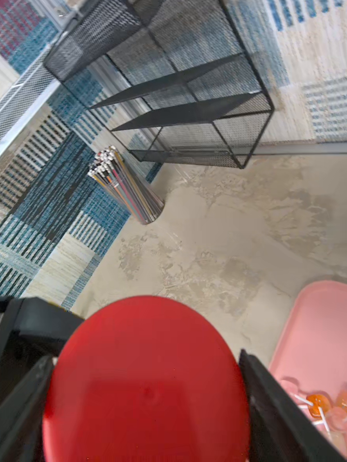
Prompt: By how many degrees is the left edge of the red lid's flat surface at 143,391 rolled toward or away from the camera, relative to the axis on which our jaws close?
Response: 1 degree toward

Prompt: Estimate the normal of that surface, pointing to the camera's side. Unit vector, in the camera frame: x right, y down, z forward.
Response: x=0.10, y=-0.54, z=-0.84

